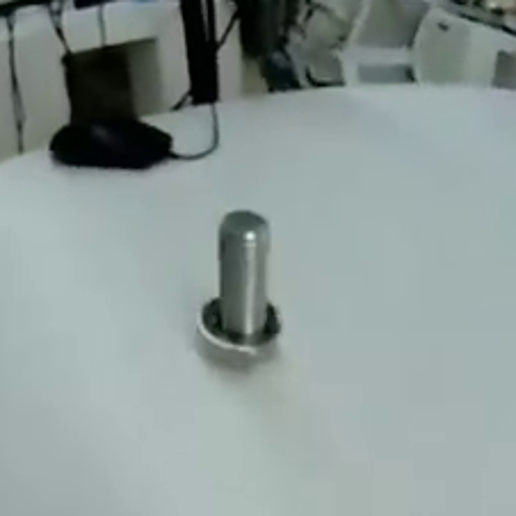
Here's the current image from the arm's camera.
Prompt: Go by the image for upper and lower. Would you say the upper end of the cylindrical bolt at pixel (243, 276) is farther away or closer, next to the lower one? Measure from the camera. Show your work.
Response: Ends: upper (242, 211); lower (242, 341)
Axis, lower to upper (right, down, forward): x=0.03, y=-0.83, z=-0.56
Result: Closer

